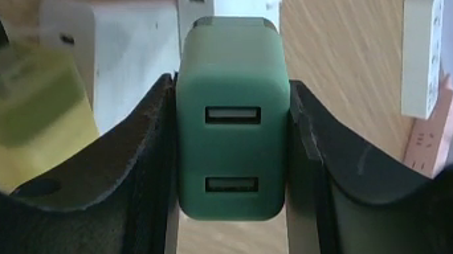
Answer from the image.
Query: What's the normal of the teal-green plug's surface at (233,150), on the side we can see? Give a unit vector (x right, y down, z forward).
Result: [-0.03, 0.42, -0.91]
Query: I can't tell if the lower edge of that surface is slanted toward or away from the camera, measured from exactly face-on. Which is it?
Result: Away.
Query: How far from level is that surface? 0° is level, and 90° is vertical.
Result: 57°.
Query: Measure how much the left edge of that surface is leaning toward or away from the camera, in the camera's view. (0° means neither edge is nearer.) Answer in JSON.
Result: {"direction": "away", "degrees": 1}
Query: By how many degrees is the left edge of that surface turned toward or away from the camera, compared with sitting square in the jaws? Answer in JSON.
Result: {"direction": "away", "degrees": 1}
